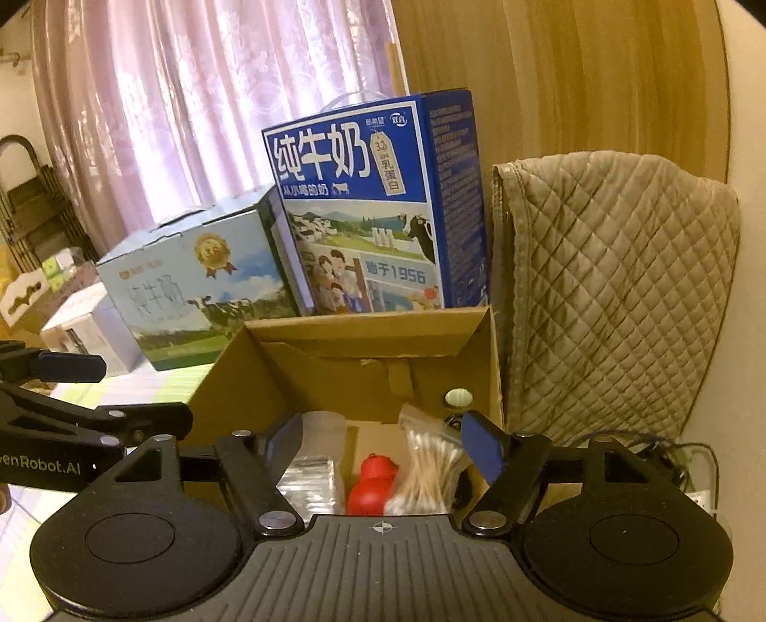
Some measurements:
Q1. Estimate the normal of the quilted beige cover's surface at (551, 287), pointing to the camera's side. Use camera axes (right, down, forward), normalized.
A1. [-0.07, 0.43, -0.90]

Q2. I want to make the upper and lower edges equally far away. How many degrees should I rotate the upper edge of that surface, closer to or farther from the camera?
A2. turn it farther from the camera by 23°

